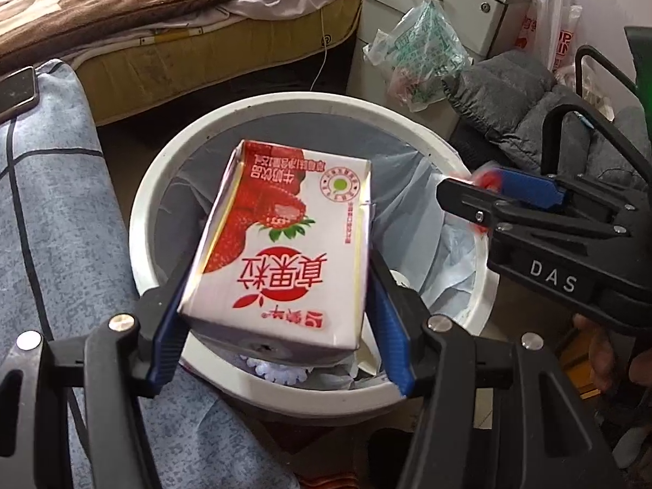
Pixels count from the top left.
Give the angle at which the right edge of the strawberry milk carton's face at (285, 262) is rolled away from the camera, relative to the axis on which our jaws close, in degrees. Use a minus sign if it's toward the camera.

2

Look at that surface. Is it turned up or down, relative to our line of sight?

up

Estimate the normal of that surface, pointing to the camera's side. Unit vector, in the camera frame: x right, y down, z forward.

[0.17, -0.50, -0.85]

